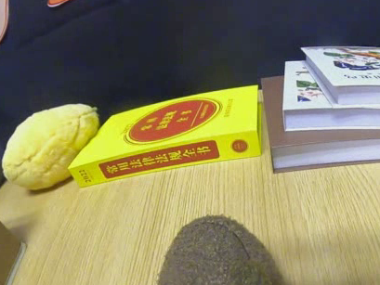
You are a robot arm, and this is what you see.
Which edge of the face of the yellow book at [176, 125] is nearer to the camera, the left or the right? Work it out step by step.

Normal (right, down, forward): x=-0.27, y=-0.83, z=-0.49
Result: The right edge

